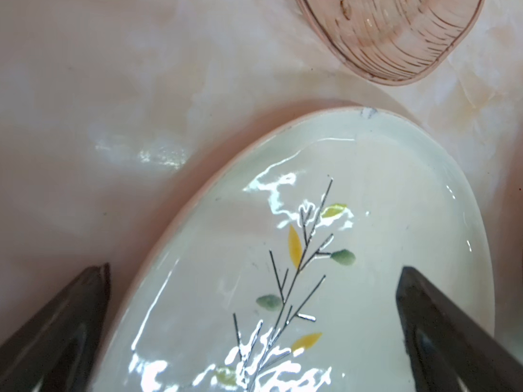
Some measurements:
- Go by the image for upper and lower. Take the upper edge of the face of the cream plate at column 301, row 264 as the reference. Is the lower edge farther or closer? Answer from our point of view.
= farther
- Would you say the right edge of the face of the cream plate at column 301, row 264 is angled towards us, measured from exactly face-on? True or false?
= false
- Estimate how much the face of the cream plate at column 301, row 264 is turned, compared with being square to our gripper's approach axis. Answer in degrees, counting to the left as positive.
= -31
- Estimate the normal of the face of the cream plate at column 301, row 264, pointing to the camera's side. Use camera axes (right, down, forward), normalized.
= (0.49, 0.24, -0.84)
